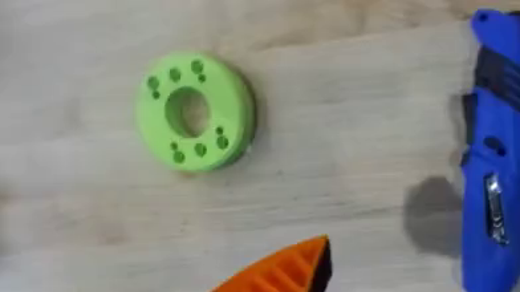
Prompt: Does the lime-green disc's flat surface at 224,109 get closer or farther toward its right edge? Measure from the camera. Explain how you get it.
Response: Normal (right, down, forward): x=-0.45, y=0.01, z=-0.89
Result: Closer

